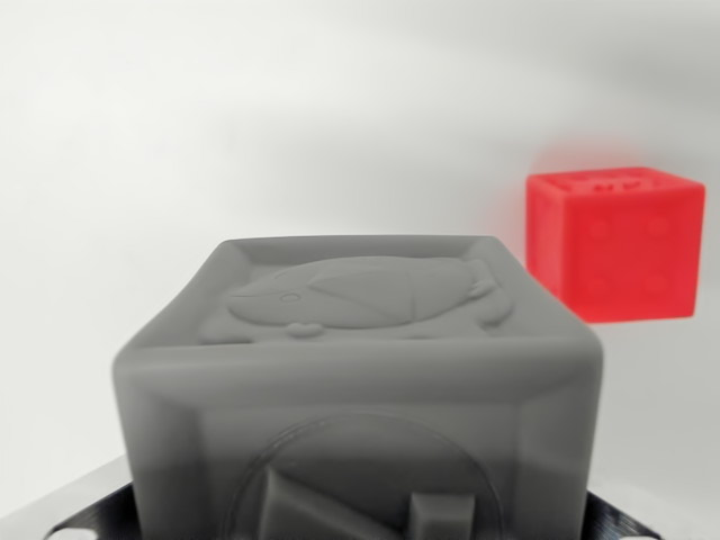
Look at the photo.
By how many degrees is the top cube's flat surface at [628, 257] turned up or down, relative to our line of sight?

15 degrees down

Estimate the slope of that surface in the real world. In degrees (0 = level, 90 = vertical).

1 degree

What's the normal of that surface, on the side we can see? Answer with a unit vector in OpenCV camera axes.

[-0.04, 0.27, -0.96]

